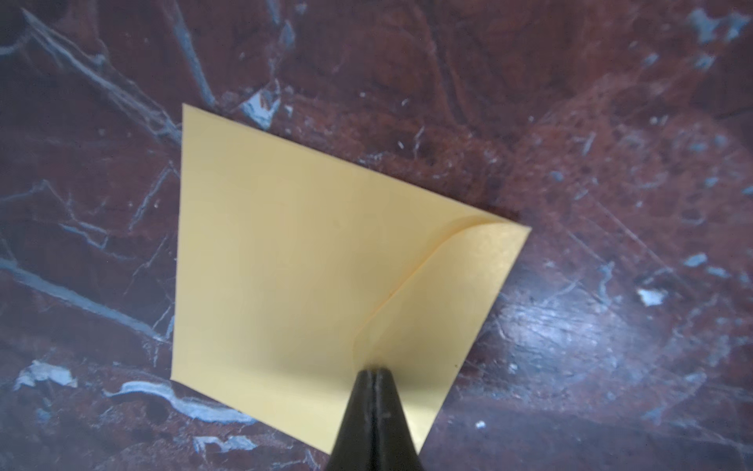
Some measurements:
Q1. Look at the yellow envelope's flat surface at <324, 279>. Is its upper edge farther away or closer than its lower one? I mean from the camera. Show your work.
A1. Normal (right, down, forward): [-0.21, 0.27, -0.94]
Result: Closer

